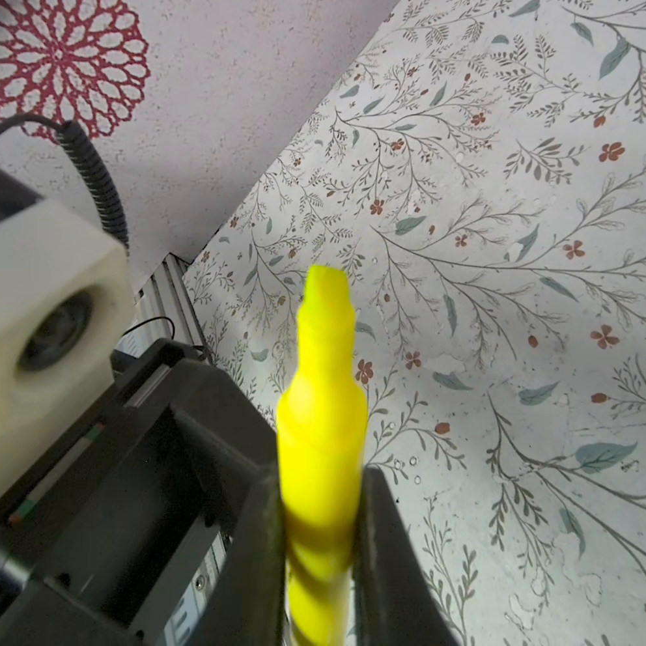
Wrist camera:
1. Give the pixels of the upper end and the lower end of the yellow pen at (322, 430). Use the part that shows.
(326, 265) and (317, 645)
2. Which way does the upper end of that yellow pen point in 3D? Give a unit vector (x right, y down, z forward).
(0.02, -0.85, -0.53)
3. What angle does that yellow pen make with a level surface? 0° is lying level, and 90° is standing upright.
43 degrees
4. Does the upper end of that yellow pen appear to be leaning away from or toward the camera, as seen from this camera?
Toward
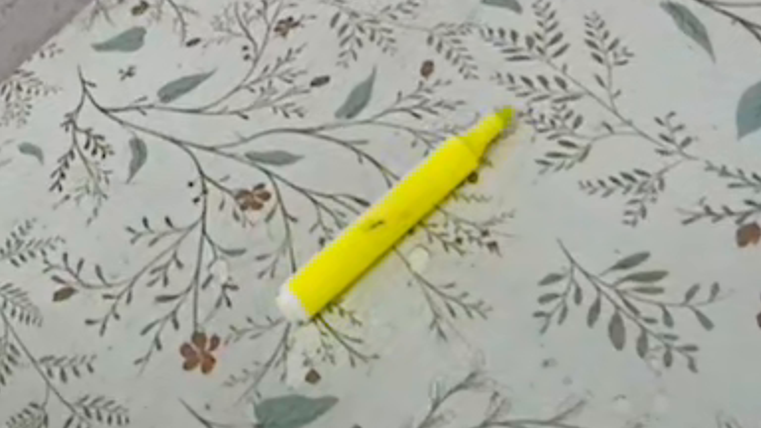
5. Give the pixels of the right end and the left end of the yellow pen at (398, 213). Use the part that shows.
(510, 110) and (286, 315)
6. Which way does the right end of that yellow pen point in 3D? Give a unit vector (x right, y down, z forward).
(0.72, -0.62, 0.32)
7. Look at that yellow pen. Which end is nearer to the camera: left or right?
Left
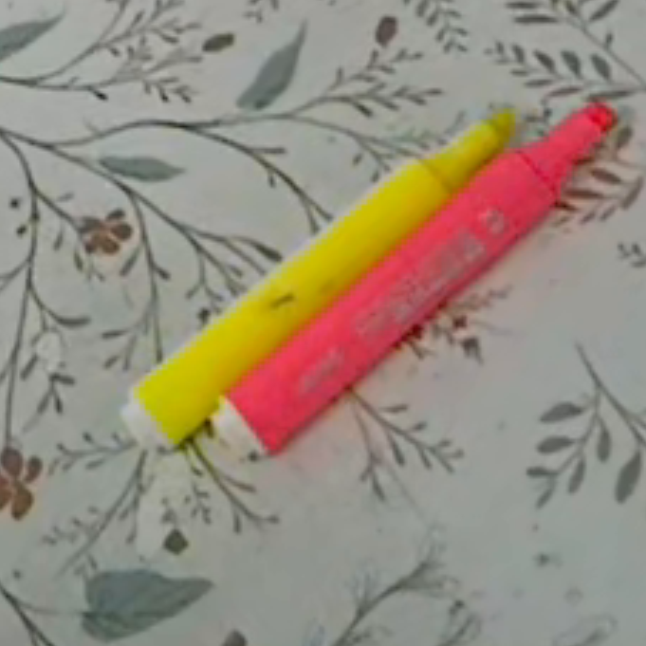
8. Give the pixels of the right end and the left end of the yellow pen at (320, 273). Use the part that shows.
(509, 116) and (136, 427)
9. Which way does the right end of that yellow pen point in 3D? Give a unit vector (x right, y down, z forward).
(0.76, -0.63, 0.14)
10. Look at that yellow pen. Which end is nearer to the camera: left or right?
Left
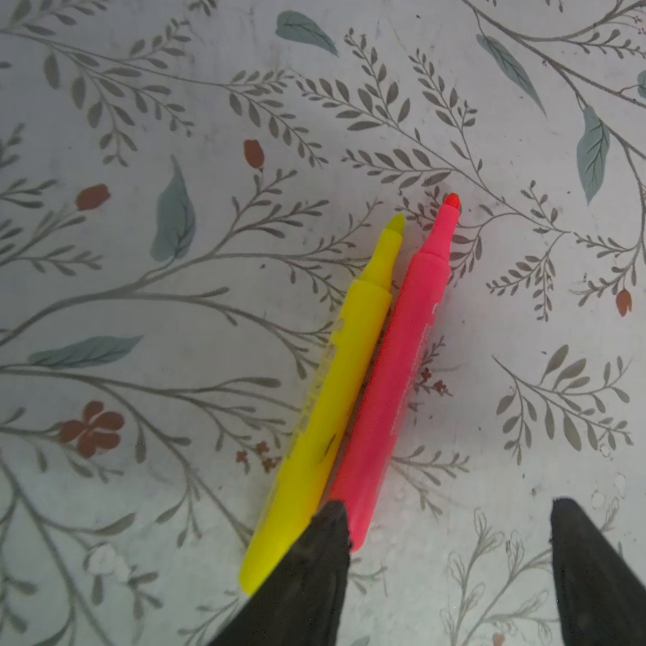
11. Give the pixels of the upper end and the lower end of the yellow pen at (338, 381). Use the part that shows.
(399, 214) and (258, 597)
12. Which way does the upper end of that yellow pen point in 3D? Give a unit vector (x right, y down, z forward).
(0.36, -0.93, 0.04)
